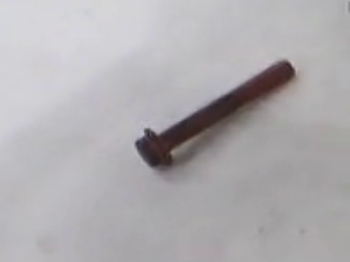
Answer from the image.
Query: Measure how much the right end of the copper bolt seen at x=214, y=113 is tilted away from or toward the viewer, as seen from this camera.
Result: 13° away from the viewer.
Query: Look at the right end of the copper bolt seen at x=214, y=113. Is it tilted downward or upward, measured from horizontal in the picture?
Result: Upward.
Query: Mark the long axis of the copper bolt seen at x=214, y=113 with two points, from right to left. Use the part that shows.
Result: x=293, y=66 and x=141, y=156
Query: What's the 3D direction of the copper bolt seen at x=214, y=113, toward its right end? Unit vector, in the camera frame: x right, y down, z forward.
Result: [0.83, -0.53, 0.18]
